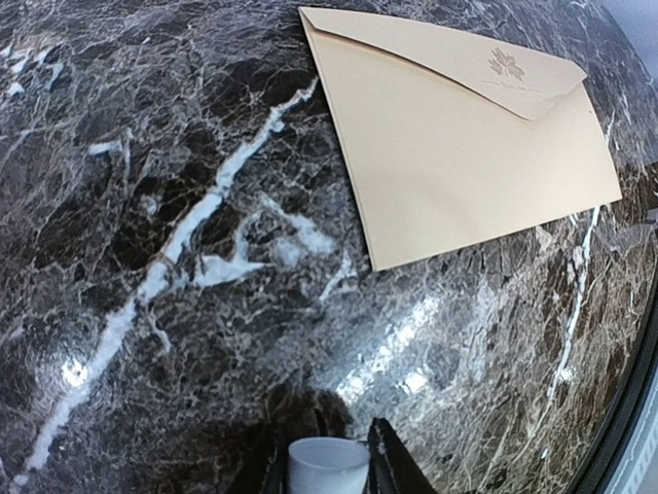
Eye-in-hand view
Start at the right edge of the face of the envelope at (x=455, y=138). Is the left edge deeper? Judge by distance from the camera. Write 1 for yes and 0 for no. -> 0
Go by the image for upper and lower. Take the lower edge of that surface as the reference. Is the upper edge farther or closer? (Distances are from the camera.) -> Farther.
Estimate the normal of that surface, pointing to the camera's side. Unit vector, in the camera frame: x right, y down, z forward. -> [0.33, -0.14, -0.93]
